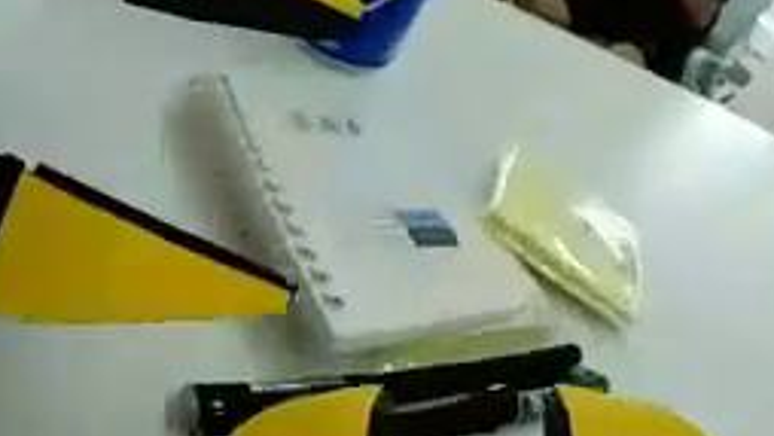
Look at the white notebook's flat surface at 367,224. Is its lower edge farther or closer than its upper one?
closer
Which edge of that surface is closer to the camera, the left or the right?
the left edge
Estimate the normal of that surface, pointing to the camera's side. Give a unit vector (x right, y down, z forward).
x=0.44, y=-0.68, z=-0.58
